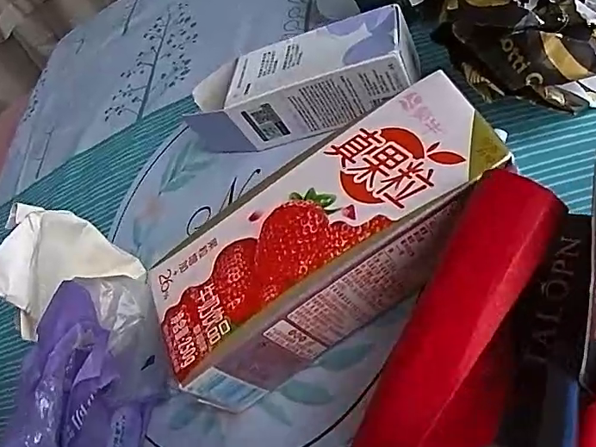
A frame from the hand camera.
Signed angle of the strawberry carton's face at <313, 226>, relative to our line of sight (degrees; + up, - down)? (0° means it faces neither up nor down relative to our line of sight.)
29
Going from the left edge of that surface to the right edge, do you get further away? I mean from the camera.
No.
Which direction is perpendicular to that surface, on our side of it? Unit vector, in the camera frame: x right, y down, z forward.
(-0.45, -0.45, -0.77)
